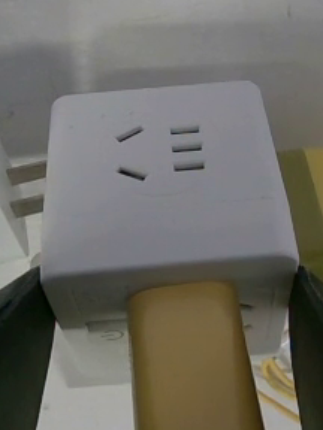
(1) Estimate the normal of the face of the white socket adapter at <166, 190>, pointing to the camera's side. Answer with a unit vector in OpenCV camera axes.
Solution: (-0.07, -0.57, -0.82)
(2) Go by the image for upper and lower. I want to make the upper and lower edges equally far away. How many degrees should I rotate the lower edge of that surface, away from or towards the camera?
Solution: Turn it 37 degrees away from the camera
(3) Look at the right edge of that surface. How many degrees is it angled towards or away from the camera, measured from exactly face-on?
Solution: 5 degrees towards
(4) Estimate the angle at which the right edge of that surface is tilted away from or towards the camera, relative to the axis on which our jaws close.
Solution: 1 degree towards
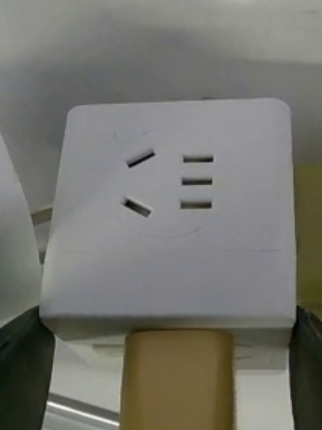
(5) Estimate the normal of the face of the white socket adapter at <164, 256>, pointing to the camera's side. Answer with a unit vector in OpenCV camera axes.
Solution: (-0.11, -0.50, -0.86)
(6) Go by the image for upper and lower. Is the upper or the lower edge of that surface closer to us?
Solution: Lower
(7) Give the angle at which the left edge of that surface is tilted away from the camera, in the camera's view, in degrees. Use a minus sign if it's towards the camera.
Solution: 7
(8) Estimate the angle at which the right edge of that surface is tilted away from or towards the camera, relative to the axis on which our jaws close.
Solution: 3 degrees towards
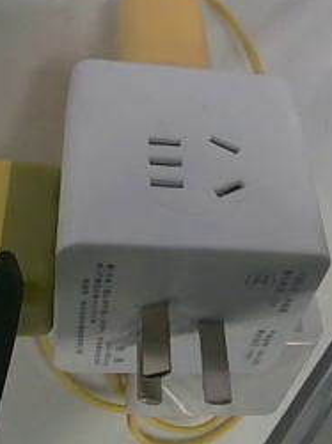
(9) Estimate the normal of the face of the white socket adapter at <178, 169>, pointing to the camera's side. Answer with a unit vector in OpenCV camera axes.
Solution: (0.12, -0.58, -0.80)
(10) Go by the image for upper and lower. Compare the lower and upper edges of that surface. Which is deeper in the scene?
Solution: Upper
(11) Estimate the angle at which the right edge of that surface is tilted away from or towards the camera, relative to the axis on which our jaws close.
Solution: 10 degrees away
